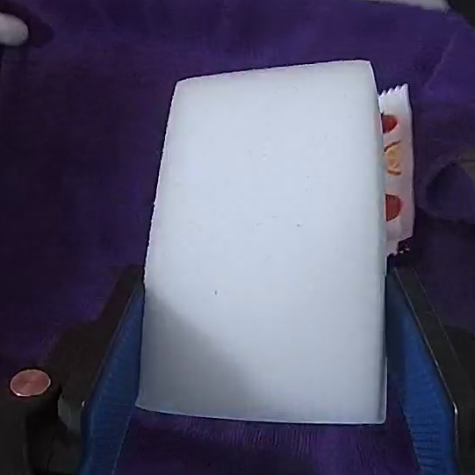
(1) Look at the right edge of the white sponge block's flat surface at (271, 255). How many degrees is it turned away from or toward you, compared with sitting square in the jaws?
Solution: 17° toward me
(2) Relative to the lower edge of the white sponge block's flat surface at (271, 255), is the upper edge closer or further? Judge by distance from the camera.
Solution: further
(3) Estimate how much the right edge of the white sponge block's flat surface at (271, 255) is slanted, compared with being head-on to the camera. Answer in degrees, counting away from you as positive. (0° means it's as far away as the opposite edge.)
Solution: -16
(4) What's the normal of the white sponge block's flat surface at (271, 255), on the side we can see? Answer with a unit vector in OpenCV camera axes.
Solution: [-0.33, -0.26, -0.91]
